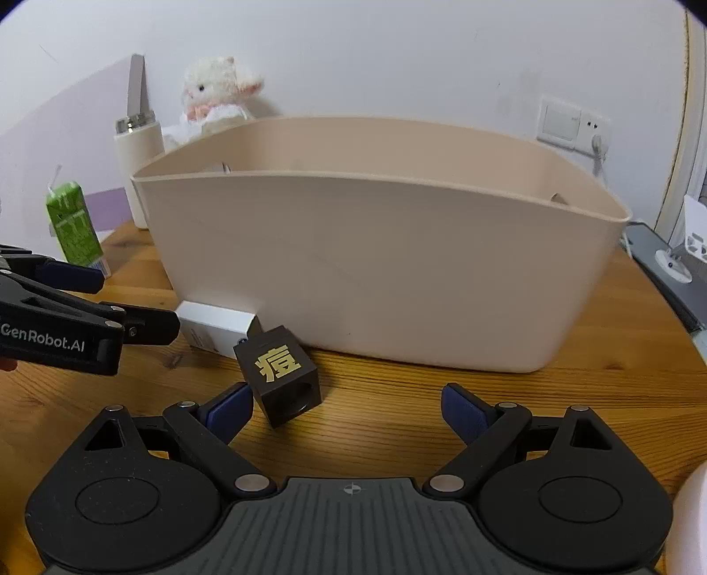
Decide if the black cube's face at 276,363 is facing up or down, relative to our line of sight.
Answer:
up
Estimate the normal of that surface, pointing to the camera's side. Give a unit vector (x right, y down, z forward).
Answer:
x=0.00, y=-0.79, z=-0.61
